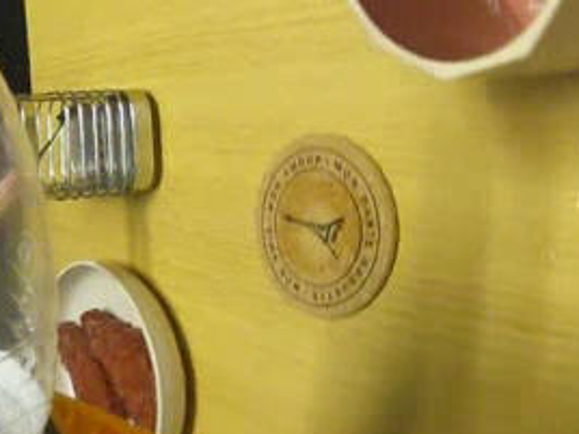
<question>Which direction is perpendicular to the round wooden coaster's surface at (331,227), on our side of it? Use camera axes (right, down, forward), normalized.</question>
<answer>(-0.74, 0.07, -0.67)</answer>
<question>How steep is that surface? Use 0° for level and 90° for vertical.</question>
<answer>2°</answer>
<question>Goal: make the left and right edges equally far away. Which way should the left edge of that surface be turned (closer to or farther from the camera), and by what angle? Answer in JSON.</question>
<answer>{"turn": "closer", "degrees": 45}</answer>
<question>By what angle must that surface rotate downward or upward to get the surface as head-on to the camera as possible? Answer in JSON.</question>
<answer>{"turn": "up", "degrees": 7}</answer>
